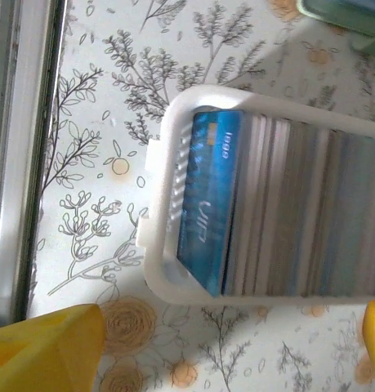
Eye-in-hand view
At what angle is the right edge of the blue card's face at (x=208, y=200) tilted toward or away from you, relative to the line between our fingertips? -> 59° toward
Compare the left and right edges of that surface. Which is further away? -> left
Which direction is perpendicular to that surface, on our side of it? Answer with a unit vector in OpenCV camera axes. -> [-0.92, -0.04, -0.40]
